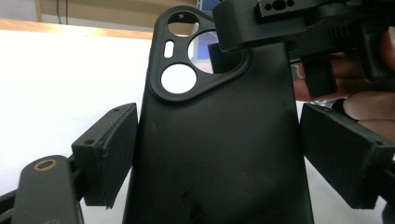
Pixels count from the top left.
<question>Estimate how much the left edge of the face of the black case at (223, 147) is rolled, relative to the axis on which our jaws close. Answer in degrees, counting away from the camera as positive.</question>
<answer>-2</answer>
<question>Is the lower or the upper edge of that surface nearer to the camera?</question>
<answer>the lower edge</answer>
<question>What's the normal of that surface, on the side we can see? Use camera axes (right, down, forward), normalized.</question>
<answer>x=0.03, y=-0.31, z=-0.95</answer>
